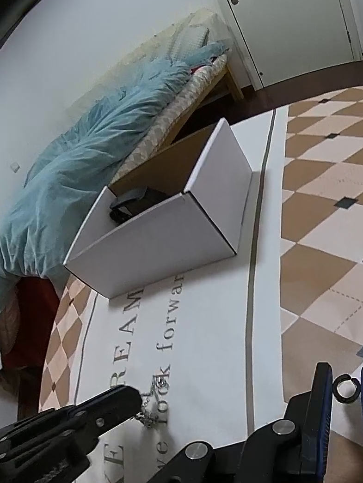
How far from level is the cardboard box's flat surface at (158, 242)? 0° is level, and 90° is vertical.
89°.
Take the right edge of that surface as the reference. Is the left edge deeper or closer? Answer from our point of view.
Deeper.
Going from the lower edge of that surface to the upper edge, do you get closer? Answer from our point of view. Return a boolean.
True
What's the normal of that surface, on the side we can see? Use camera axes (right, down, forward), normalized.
x=-0.21, y=0.75, z=-0.63
